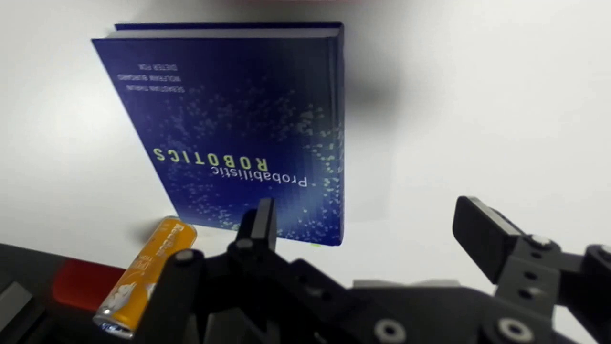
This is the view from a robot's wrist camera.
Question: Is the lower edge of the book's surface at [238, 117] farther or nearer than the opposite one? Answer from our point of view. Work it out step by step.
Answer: Normal (right, down, forward): (-0.24, 0.64, -0.73)
Result: farther

